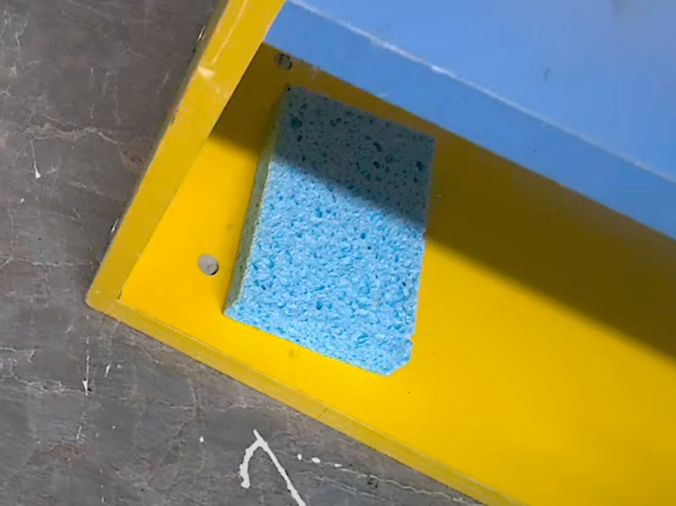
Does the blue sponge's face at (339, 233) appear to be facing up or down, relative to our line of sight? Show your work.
Normal (right, down, forward): x=0.52, y=-0.51, z=-0.68
Result: Up
